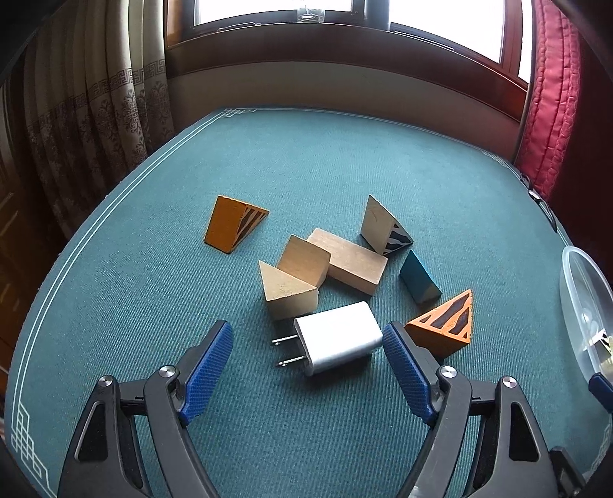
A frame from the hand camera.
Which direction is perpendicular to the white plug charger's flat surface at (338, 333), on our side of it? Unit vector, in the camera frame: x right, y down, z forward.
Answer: [0.11, -0.67, -0.73]
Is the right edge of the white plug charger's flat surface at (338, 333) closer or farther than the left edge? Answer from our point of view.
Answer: Farther
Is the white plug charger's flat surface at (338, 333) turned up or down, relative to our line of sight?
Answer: Up
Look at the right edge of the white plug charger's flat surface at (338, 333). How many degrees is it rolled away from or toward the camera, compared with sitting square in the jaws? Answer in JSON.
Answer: {"direction": "away", "degrees": 5}
